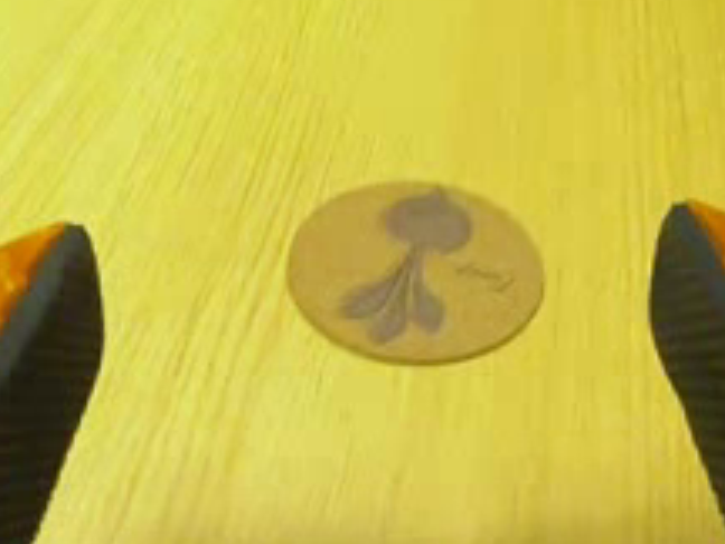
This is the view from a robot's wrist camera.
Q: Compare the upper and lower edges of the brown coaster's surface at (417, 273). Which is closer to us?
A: the lower edge
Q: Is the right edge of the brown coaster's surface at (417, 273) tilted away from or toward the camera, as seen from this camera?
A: away from the camera
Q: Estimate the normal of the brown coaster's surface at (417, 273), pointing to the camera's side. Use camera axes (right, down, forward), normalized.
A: x=0.08, y=-0.58, z=-0.81
